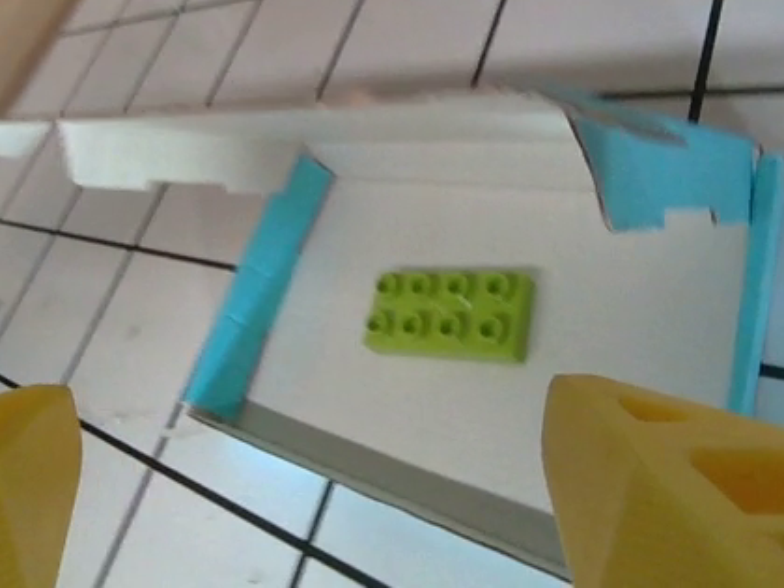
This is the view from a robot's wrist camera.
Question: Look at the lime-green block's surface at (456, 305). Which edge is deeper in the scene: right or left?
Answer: Left.

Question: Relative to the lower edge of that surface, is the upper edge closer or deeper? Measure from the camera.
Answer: Deeper.

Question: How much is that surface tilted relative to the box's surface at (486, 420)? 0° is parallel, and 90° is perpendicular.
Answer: 0°.

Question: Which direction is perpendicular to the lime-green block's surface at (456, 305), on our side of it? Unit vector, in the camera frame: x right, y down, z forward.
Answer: x=-0.51, y=-0.40, z=-0.76

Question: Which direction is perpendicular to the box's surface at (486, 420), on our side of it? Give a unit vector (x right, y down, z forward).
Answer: x=-0.51, y=-0.40, z=-0.77

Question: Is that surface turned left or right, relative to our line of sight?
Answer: Left.

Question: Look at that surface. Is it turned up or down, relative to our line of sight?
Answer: Up.

